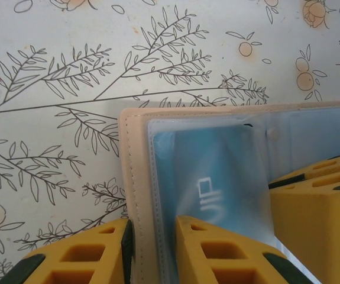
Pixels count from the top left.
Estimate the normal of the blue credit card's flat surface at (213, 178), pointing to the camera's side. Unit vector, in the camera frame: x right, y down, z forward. [0.38, -0.05, -0.92]
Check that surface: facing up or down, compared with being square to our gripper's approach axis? Up.
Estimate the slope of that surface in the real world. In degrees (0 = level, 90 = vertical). 2 degrees.
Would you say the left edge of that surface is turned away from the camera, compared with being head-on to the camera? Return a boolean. False
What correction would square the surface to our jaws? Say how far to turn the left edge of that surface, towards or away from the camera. Turn it 19 degrees away from the camera.
